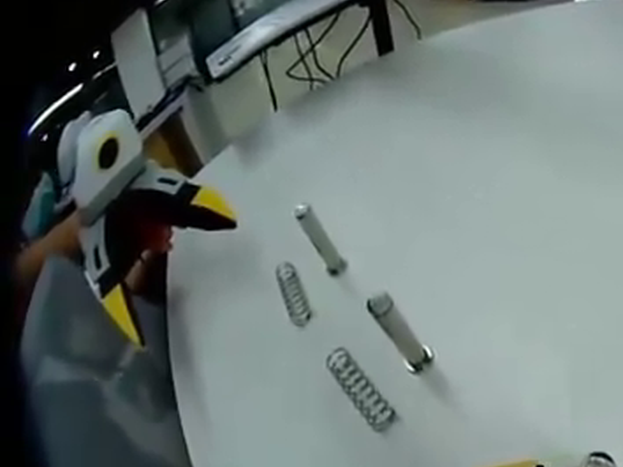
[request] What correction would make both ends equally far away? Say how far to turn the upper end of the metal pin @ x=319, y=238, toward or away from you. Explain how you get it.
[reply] Ends: upper x=298, y=205; lower x=341, y=271
Axis, lower to upper (right, down, forward): (-0.47, -0.65, -0.59)
Result: Turn it away from me by 38°
